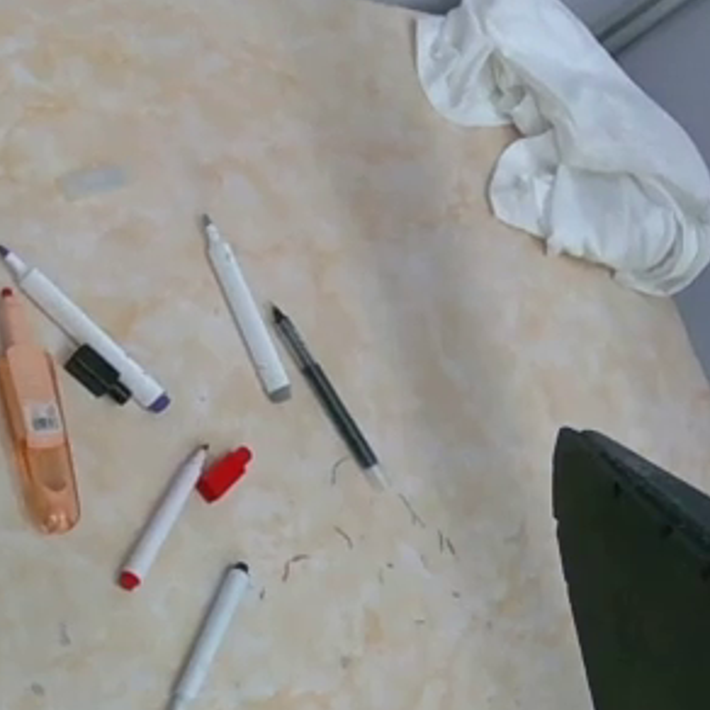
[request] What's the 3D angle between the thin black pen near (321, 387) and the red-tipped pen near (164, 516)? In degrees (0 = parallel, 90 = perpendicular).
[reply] 67°.
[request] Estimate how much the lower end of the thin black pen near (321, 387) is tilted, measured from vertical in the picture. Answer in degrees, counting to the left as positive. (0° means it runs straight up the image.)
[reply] -32
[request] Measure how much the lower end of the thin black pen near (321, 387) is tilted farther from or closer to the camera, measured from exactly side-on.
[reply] 1° farther from the camera.
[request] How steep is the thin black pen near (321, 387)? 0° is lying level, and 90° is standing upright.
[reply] 2°.
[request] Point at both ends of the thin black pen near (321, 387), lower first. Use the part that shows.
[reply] (374, 469) and (270, 305)
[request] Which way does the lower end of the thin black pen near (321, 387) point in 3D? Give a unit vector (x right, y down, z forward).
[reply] (0.53, 0.85, 0.00)
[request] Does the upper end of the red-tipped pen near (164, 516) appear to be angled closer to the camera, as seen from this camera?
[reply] No.
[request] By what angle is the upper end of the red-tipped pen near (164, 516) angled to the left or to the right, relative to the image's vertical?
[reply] 29° to the right.
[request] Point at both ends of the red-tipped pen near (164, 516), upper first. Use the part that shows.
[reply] (204, 445) and (124, 589)
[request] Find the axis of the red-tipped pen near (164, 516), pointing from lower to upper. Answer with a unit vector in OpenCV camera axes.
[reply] (0.30, -0.66, 0.69)
